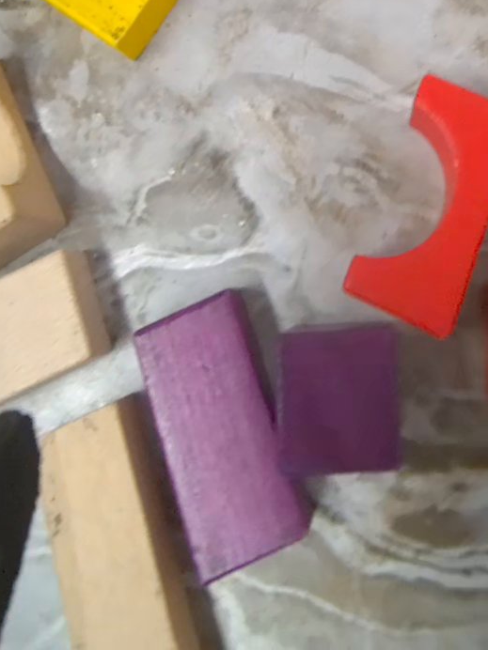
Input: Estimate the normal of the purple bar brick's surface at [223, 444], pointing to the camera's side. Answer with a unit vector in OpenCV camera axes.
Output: [-0.20, 0.08, -0.98]
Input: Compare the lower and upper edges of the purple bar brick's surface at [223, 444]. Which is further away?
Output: the lower edge
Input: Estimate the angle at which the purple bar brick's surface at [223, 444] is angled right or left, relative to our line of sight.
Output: left by 13 deg
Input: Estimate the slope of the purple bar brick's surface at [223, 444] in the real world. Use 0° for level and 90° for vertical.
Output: 2 deg
